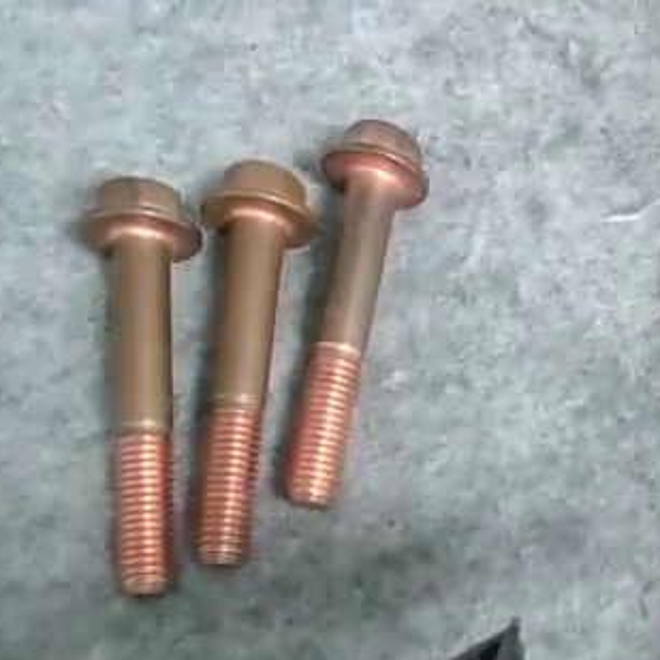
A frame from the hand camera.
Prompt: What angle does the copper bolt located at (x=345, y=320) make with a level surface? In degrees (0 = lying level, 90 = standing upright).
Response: 5 degrees

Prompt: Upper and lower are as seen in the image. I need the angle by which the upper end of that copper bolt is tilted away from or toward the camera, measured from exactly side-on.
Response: away by 22 degrees

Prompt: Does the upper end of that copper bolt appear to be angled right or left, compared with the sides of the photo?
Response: right

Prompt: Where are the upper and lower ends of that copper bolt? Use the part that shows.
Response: (x=387, y=123) and (x=305, y=505)

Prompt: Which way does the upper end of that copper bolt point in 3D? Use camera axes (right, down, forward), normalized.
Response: (0.22, -0.91, 0.35)

